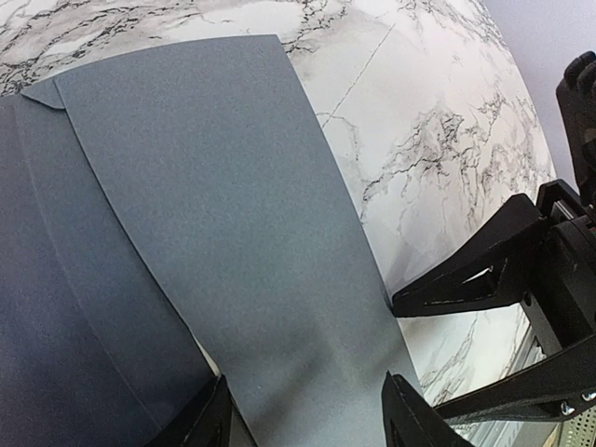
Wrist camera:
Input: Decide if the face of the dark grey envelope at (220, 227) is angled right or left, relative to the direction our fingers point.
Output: Right
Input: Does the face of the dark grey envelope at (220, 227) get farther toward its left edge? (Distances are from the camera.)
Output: No
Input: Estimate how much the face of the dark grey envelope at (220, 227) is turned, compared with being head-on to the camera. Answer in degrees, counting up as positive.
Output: 8
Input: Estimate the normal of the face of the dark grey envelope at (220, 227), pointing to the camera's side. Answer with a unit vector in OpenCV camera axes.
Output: [0.52, -0.14, -0.84]
